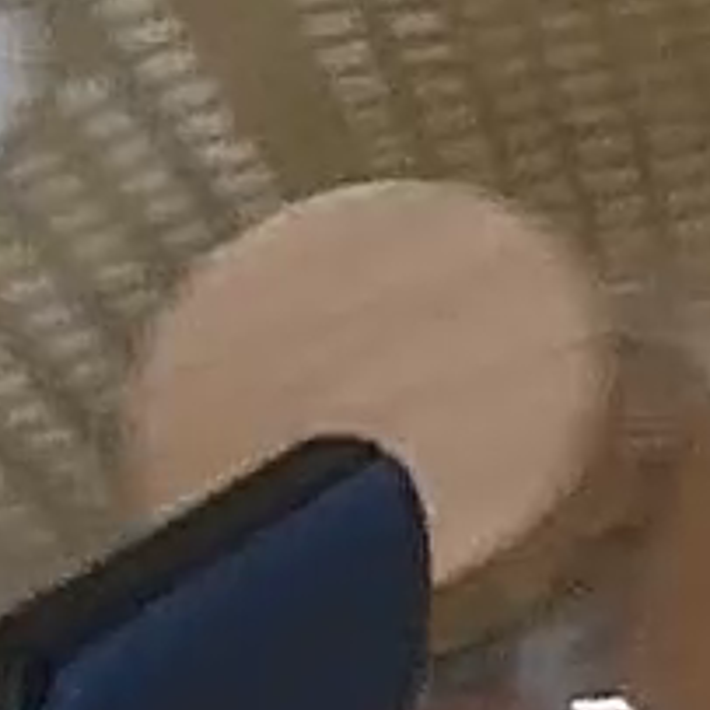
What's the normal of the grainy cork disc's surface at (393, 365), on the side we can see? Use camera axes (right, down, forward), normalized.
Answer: x=-0.31, y=-0.51, z=-0.80
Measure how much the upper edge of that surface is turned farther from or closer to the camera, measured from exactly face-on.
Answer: 32° farther
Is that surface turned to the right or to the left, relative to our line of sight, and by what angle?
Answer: 21° left
